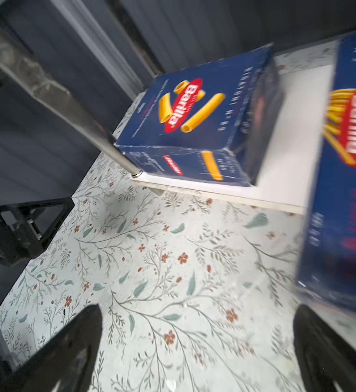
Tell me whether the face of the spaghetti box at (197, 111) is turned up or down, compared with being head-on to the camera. up
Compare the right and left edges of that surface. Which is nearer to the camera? right
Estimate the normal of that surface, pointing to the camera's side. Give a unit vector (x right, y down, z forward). x=-0.54, y=-0.47, z=-0.70
